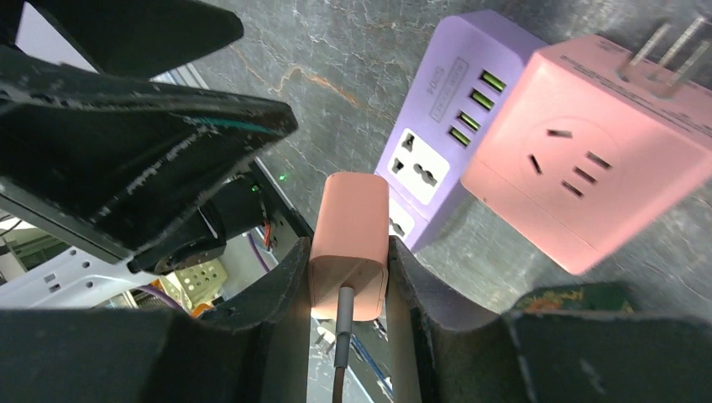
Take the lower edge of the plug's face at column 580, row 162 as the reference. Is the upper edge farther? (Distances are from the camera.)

no

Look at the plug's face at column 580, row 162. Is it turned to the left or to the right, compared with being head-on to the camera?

to the left

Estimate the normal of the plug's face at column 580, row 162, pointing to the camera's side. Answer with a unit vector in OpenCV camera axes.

[-0.72, 0.36, -0.60]

